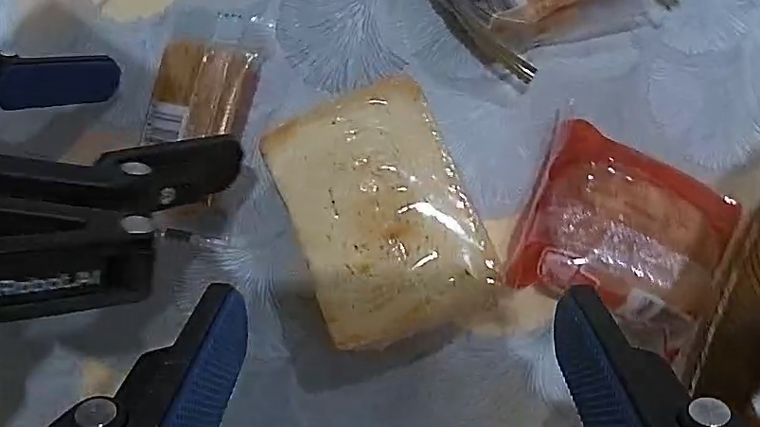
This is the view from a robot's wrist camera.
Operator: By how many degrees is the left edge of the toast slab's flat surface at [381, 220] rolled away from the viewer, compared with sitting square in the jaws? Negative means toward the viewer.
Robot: 6
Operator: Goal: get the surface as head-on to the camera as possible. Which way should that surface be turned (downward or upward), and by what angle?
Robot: Turn it down by 6 deg
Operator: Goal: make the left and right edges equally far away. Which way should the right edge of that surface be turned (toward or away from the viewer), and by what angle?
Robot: Turn it away from the viewer by 7 deg
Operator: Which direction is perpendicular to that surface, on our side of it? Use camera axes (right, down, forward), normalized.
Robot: [-0.12, -0.11, -0.99]
